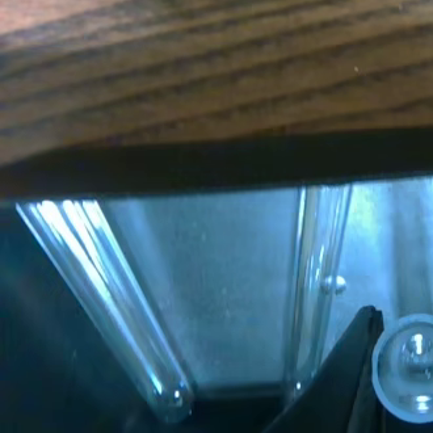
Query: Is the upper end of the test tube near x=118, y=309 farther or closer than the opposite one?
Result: closer
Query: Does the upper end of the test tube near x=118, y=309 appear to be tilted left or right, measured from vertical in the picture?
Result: left
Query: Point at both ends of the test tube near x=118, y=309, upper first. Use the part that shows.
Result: x=51, y=193 and x=181, y=420
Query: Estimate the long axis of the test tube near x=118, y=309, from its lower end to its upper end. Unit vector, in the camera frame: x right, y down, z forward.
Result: [-0.27, -0.84, -0.48]
